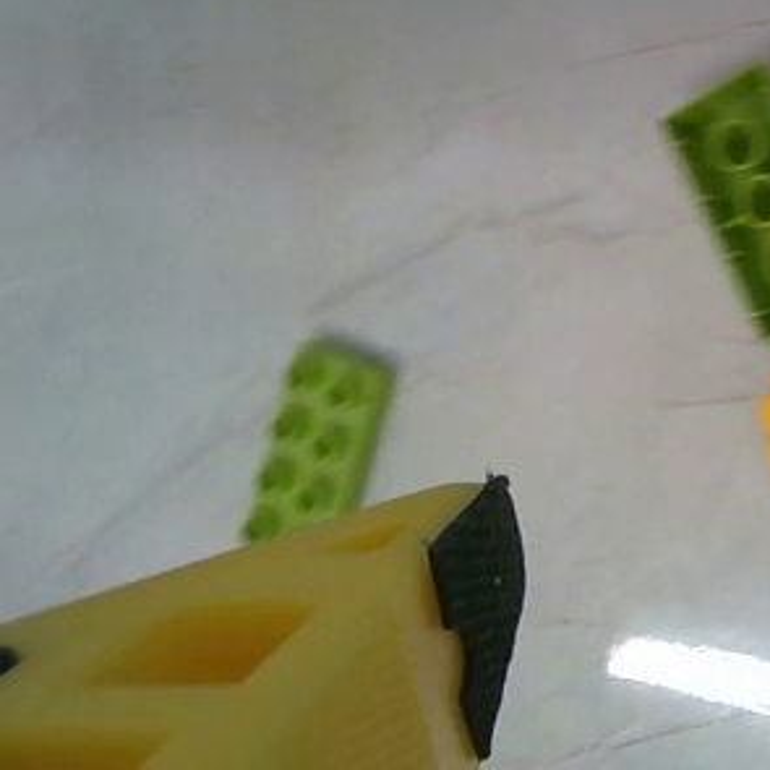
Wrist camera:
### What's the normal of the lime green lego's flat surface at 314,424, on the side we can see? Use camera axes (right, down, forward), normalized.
(-0.62, 0.09, -0.78)

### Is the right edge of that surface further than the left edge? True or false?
False

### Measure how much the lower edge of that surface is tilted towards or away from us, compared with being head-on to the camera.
Away from us by 9°

